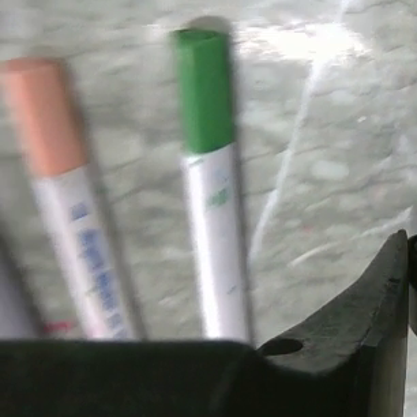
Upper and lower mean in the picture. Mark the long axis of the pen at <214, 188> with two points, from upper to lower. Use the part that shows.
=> <200, 29> and <229, 345>
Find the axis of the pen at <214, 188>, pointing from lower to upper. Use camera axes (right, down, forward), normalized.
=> [-0.08, -0.83, -0.56]
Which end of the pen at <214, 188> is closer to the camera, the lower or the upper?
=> upper
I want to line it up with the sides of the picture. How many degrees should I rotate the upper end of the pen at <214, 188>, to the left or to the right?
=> turn it 5° right
